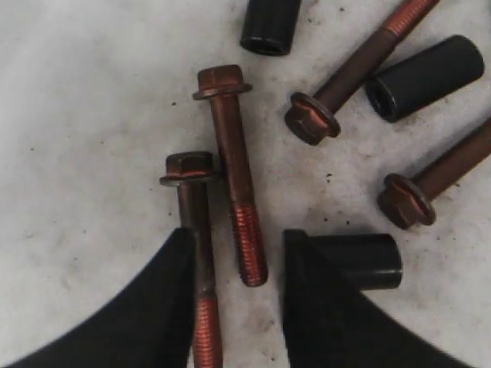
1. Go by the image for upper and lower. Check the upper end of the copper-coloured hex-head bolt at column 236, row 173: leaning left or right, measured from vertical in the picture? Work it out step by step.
Ends: upper column 217, row 67; lower column 256, row 286
Result: Left
